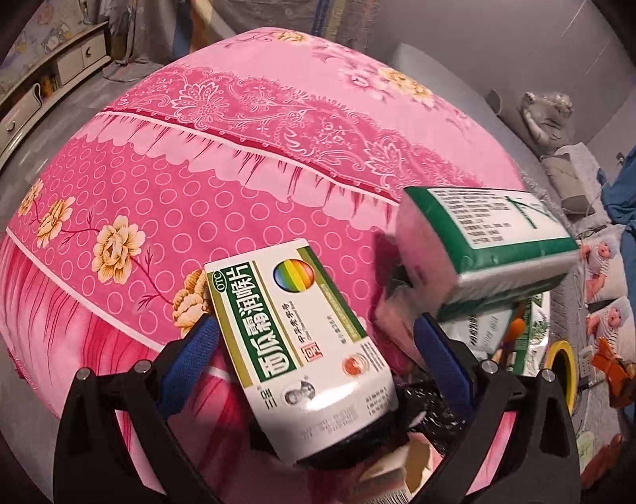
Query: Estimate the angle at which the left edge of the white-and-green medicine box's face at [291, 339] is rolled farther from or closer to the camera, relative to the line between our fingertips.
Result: 8 deg closer to the camera.
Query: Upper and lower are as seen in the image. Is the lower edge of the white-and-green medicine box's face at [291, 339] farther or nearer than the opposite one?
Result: Nearer.
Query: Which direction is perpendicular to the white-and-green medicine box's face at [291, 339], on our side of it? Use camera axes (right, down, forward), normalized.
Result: [0.15, -0.67, -0.73]
